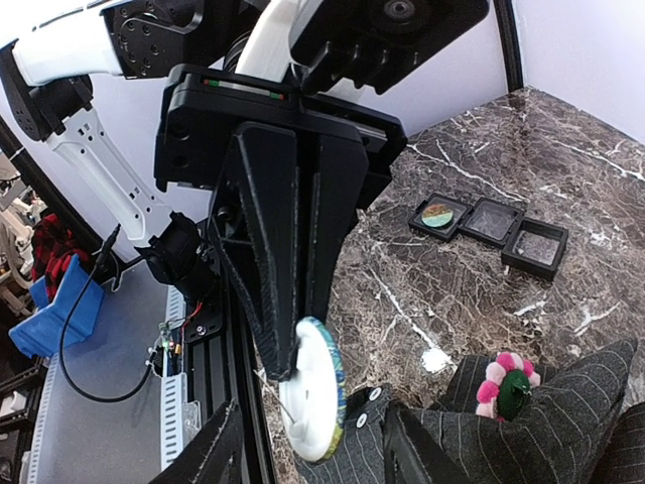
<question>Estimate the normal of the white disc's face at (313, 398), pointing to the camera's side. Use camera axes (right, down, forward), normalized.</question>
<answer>[-0.85, -0.13, -0.51]</answer>
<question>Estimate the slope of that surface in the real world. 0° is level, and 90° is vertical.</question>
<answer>44 deg</answer>
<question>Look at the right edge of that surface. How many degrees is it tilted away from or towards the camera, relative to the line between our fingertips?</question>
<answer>60 deg towards</answer>
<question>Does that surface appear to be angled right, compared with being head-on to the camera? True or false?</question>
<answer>false</answer>
